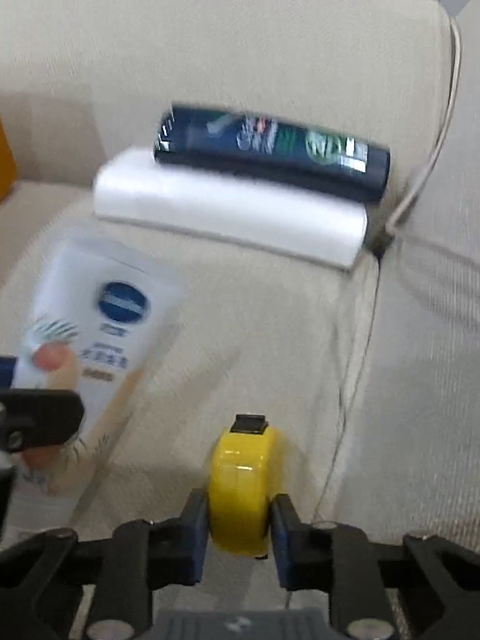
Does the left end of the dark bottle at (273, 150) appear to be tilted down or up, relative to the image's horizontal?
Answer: Up
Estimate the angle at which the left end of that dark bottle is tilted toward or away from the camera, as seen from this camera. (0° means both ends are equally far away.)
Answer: 4 degrees away
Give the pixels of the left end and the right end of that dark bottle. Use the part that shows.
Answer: (157, 130) and (386, 182)
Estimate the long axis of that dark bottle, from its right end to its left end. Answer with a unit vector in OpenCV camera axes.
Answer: (-0.97, -0.24, 0.04)
